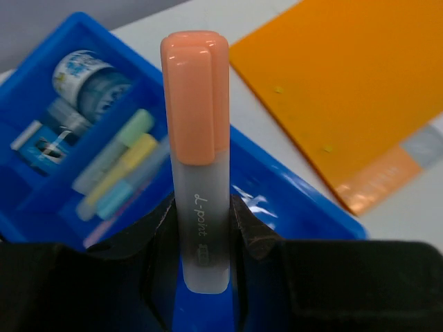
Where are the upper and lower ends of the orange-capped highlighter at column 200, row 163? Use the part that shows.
column 194, row 31 and column 207, row 294

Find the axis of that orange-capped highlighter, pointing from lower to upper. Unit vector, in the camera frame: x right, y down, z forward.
[-0.01, -0.89, -0.45]

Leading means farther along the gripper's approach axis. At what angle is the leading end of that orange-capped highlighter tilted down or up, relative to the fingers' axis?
66 deg up

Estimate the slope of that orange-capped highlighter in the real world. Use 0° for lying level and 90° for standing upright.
42 deg

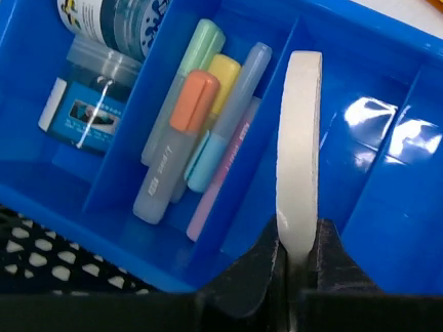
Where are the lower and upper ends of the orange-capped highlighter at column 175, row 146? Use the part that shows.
column 143, row 221 and column 208, row 72

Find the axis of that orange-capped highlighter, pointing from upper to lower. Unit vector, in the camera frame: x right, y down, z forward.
[-0.40, 0.89, 0.22]

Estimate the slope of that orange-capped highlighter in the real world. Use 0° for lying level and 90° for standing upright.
5 deg

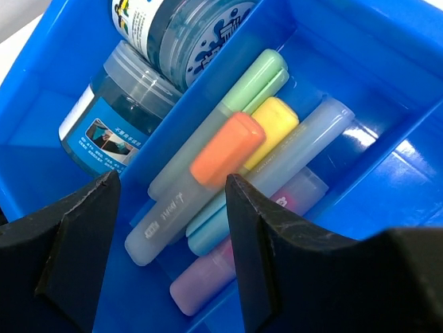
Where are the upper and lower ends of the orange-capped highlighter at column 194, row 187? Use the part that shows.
column 253, row 118 and column 132, row 259

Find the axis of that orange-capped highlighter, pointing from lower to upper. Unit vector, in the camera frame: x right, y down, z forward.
[0.62, -0.71, -0.33]

